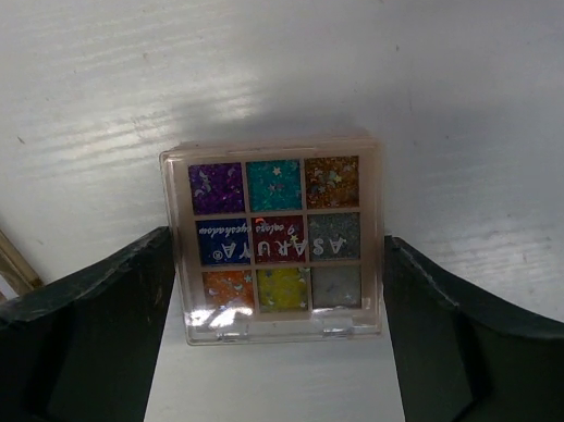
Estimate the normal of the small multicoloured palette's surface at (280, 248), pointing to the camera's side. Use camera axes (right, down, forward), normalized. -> (-0.02, 0.29, -0.96)
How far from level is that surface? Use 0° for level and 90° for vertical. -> 1 degree
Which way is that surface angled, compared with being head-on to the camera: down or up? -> Down
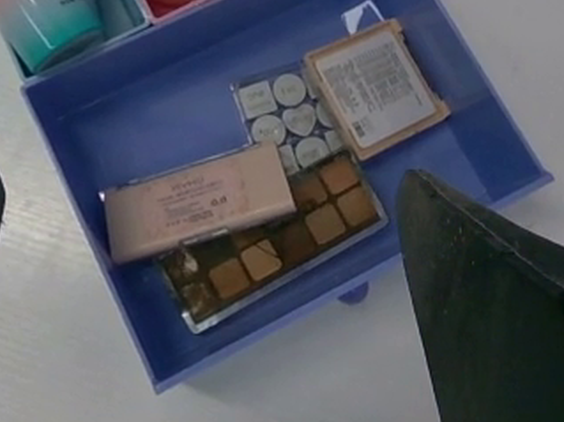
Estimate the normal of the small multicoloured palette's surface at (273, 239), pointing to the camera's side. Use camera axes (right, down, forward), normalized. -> (0.07, 0.05, -1.00)
